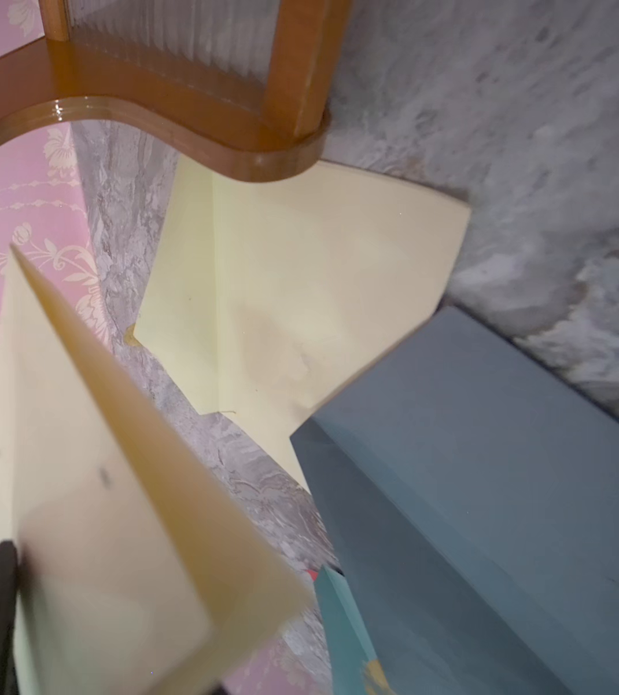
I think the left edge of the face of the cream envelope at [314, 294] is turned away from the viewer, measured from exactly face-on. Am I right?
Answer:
yes
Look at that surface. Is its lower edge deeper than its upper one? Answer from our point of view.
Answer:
yes
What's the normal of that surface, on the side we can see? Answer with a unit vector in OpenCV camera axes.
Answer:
x=-0.63, y=0.52, z=-0.58
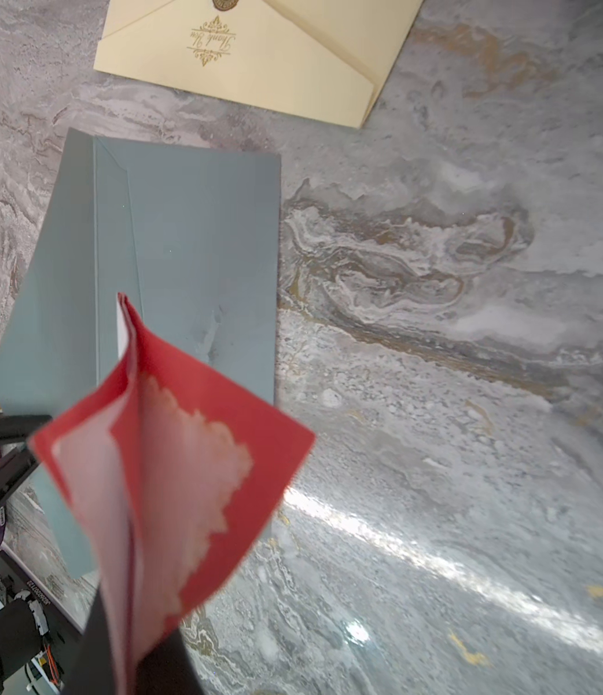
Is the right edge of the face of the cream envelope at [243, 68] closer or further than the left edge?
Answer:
closer
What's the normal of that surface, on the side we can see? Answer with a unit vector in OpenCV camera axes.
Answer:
x=-0.36, y=0.15, z=-0.92
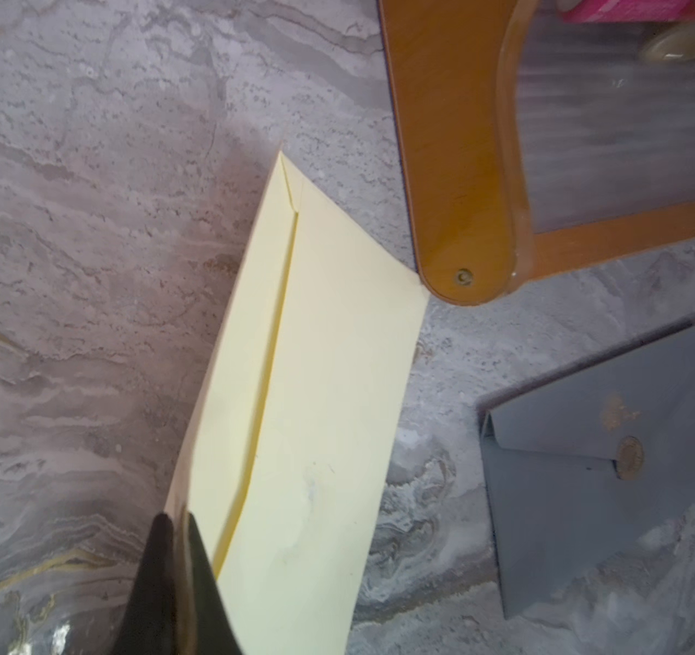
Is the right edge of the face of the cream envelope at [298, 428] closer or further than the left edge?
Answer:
further
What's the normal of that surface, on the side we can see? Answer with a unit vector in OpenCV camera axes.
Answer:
x=0.69, y=0.02, z=-0.72
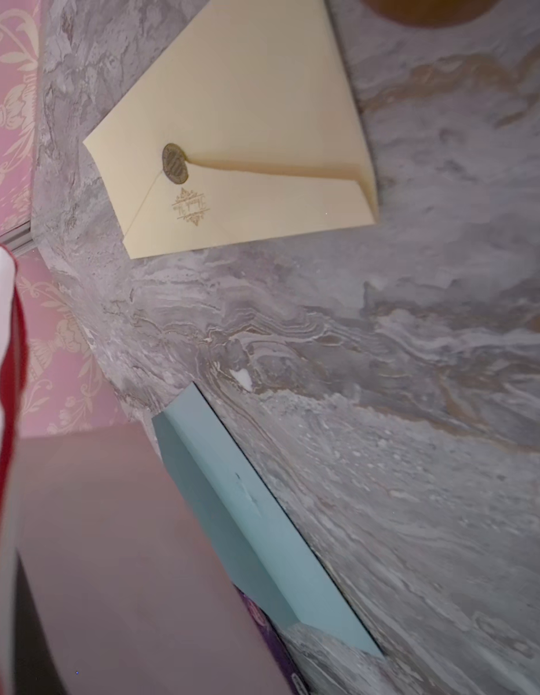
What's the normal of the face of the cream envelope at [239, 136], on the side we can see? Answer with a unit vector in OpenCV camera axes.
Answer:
x=-0.72, y=0.43, z=-0.54
